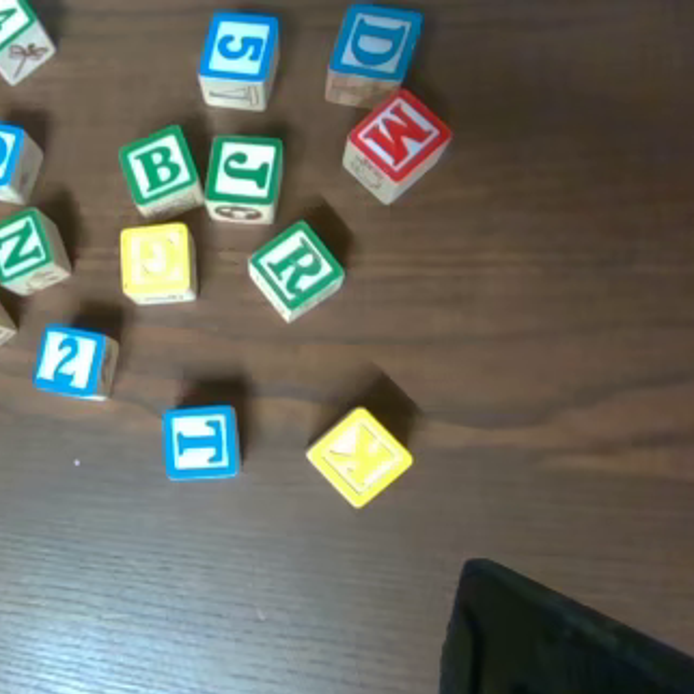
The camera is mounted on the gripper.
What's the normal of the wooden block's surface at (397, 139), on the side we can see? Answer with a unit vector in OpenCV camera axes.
x=0.09, y=-0.09, z=-0.99
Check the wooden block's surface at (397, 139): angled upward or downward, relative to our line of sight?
Up.
